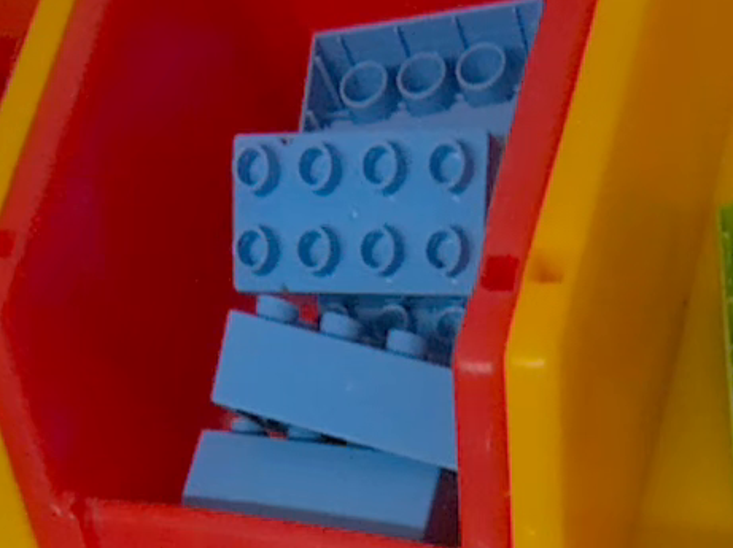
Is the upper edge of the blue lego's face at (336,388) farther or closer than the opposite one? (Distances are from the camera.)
Farther
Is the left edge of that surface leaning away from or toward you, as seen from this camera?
Away
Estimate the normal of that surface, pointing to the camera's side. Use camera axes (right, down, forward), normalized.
x=-0.34, y=-0.25, z=-0.91
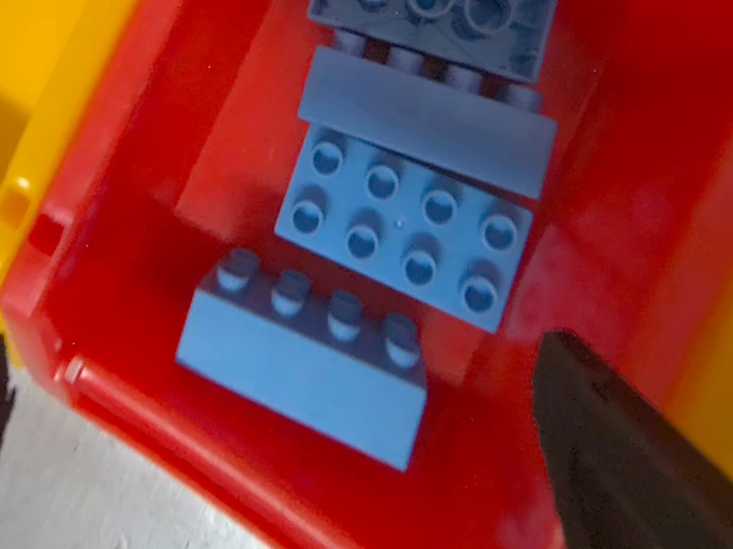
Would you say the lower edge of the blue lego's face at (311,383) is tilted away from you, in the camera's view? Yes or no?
Yes
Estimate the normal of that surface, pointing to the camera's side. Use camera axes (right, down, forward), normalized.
x=-0.04, y=0.26, z=-0.96
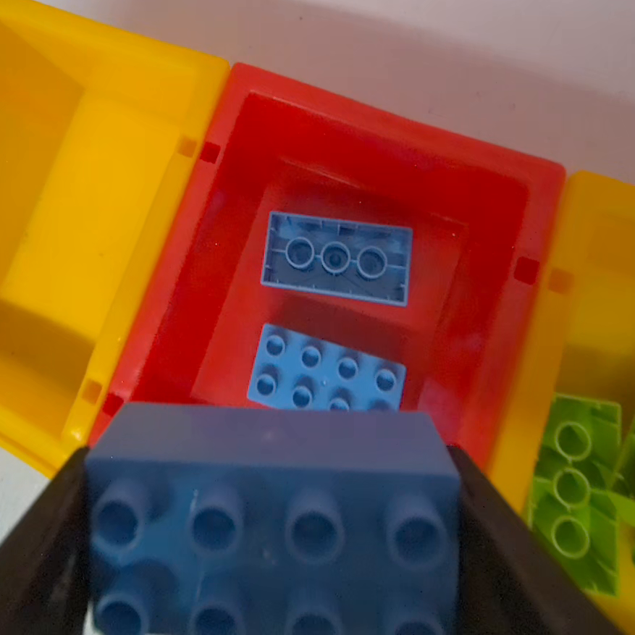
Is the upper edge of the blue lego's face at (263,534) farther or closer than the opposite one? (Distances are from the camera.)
Closer
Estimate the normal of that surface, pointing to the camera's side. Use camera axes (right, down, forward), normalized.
x=0.08, y=0.22, z=-0.97
